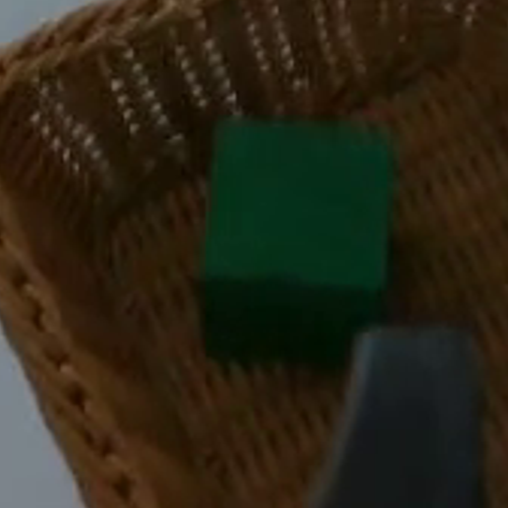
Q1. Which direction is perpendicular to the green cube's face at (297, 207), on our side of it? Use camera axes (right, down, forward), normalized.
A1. x=0.01, y=-0.48, z=-0.88

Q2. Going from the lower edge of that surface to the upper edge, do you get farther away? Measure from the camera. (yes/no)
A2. yes

